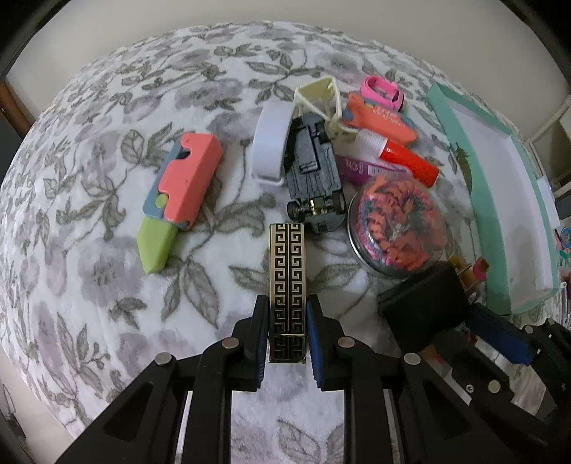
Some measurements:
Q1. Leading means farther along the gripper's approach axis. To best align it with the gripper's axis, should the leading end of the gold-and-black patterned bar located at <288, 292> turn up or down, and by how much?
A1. turn it down by 58 degrees

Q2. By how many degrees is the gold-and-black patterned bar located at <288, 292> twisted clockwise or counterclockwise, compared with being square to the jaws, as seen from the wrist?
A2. counterclockwise by 1 degree

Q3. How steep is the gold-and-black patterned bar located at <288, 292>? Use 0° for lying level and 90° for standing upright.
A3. 2 degrees

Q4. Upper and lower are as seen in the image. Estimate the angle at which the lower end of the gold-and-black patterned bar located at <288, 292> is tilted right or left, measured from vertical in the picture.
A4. right by 1 degree

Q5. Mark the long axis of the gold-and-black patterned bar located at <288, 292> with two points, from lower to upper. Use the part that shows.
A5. <289, 362> and <287, 223>

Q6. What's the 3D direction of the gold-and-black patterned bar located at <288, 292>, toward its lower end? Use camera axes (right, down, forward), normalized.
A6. (0.01, 0.94, -0.35)

